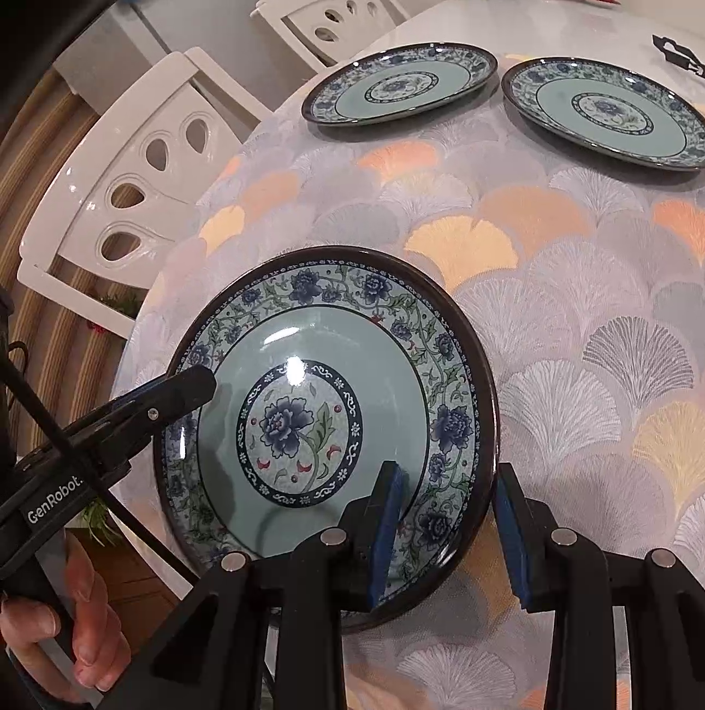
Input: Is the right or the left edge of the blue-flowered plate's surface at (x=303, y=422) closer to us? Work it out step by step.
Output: Normal (right, down, forward): [-0.36, -0.34, -0.87]
Result: right
